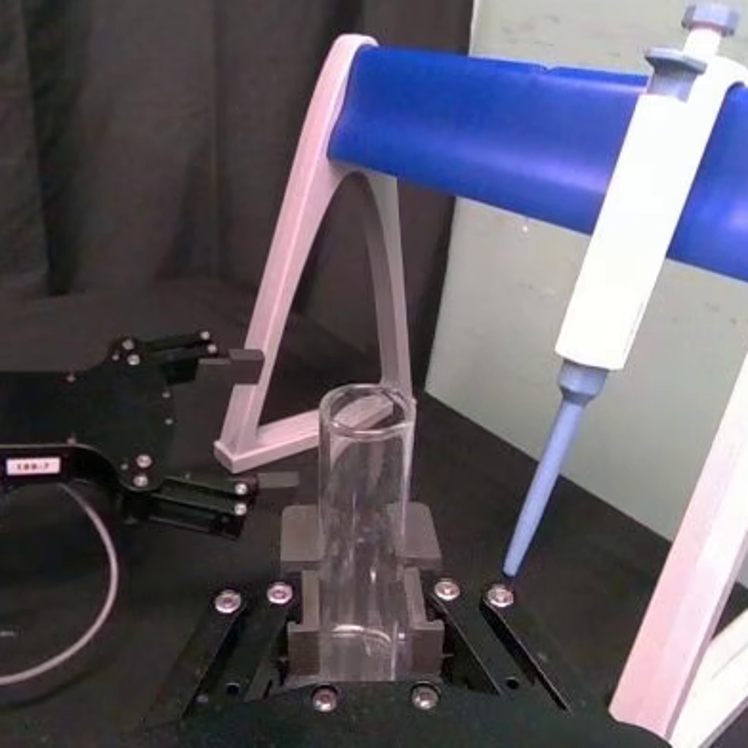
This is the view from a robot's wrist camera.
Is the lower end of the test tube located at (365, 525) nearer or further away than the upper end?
Further away.
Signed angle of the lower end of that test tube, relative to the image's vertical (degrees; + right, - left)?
0
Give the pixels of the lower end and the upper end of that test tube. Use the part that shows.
(365, 681) and (365, 384)
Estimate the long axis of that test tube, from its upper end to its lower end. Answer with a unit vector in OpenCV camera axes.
x=0.00, y=0.93, z=0.36
